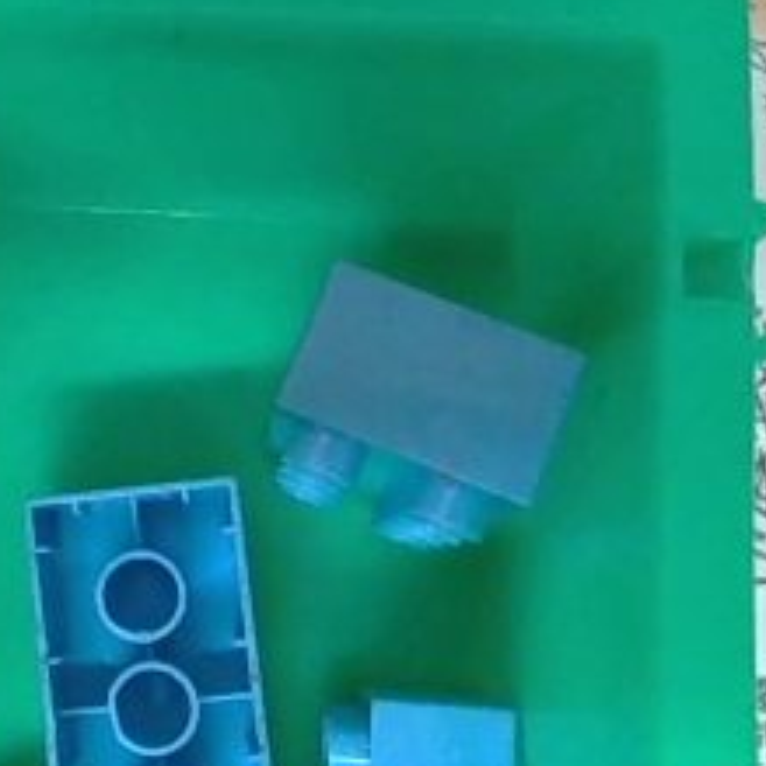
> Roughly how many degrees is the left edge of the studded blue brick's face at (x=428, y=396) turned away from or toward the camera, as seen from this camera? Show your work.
Normal (right, down, forward): (0.08, -0.15, -0.99)
Result: toward by 7°
